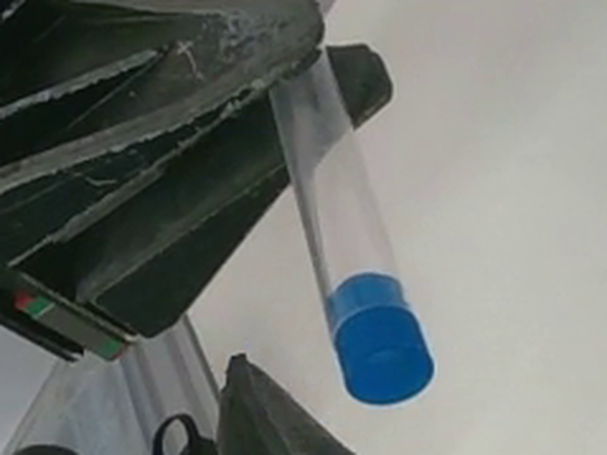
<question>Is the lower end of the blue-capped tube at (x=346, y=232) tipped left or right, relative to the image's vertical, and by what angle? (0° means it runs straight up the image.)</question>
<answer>right by 16 deg</answer>
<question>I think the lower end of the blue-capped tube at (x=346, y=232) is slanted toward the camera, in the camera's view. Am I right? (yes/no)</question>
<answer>yes</answer>
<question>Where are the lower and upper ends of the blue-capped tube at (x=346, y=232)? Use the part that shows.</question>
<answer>(x=394, y=403) and (x=298, y=62)</answer>
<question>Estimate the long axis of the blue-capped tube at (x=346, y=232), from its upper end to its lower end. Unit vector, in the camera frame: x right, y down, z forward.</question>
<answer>[0.16, 0.68, -0.72]</answer>
